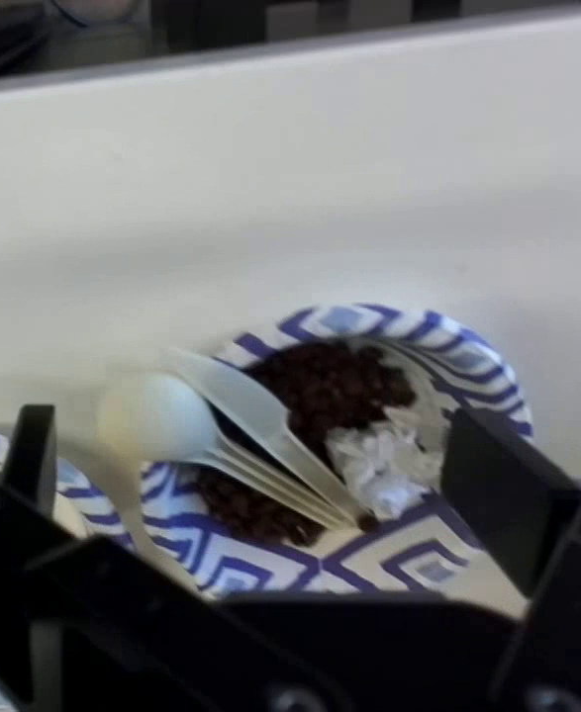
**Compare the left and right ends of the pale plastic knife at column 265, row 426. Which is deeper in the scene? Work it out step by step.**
Ends: right column 361, row 519; left column 176, row 341
Axis, left to right (right, down, forward): [0.51, 0.57, 0.64]
Result: the right end

